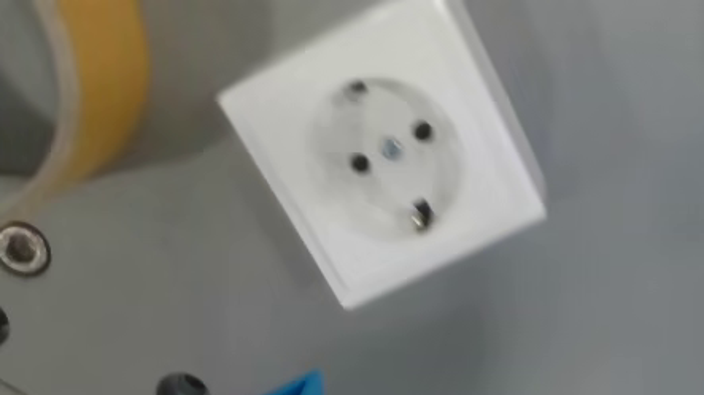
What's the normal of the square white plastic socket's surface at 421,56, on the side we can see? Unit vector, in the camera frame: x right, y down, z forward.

(-0.17, 0.22, -0.96)

